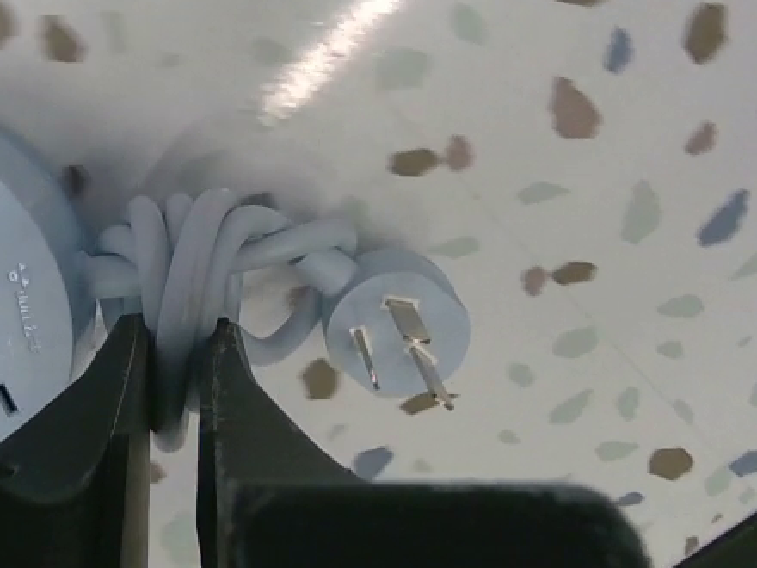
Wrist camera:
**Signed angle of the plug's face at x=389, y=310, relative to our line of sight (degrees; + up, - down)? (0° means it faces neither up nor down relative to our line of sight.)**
-17

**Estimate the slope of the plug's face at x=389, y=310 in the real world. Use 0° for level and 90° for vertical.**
18 deg

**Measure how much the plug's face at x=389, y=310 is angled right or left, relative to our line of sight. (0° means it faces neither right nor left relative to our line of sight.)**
right by 8 deg

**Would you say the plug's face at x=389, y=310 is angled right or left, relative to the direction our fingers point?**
left

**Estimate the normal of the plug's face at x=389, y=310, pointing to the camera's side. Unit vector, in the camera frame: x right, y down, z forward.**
(0.12, 0.25, -0.96)

